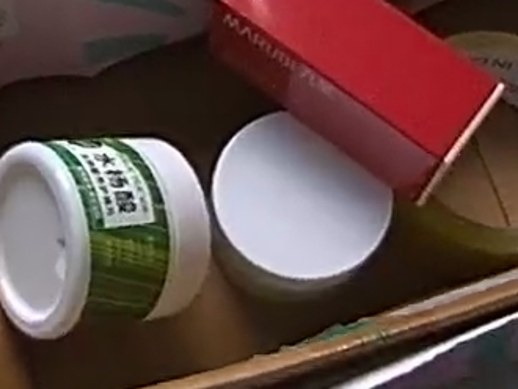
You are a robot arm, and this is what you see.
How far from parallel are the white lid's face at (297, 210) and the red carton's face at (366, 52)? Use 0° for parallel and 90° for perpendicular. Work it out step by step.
Normal (right, down, forward): [0.07, -0.34, -0.94]
Other normal: [0.07, -0.34, -0.94]
Result: 0 degrees.
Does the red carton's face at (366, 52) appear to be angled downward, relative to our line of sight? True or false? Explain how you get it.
Normal (right, down, forward): [0.07, -0.34, -0.94]
Result: False.
